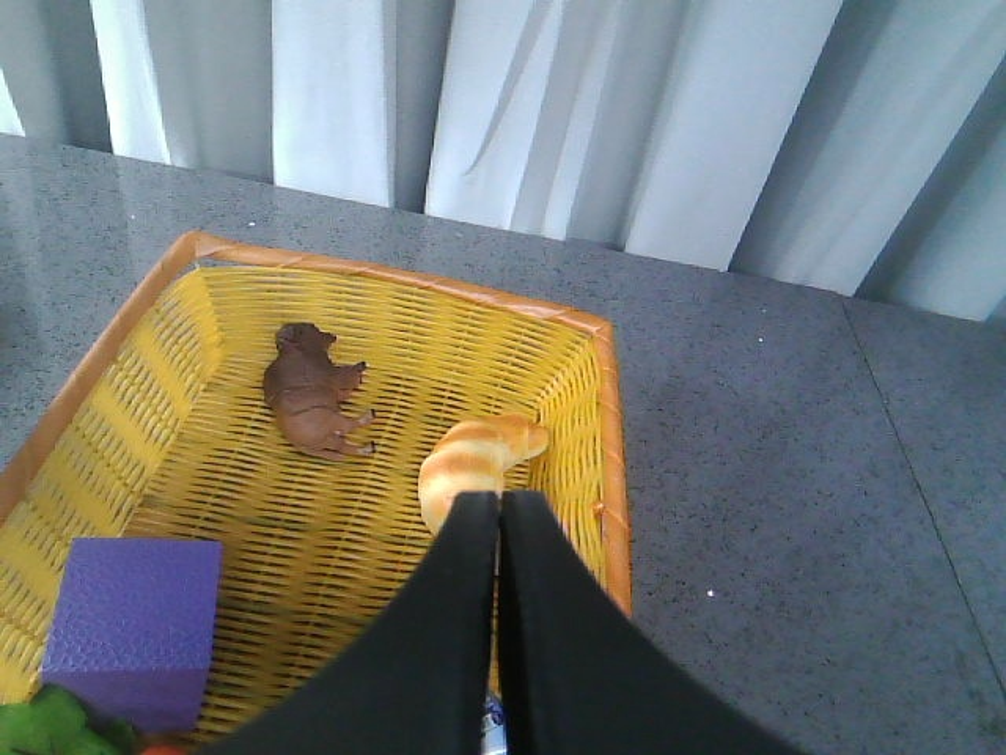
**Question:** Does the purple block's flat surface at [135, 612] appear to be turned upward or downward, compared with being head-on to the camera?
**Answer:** upward

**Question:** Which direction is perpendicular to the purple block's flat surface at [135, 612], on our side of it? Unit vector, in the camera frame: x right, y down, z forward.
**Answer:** [0.33, -0.70, -0.63]

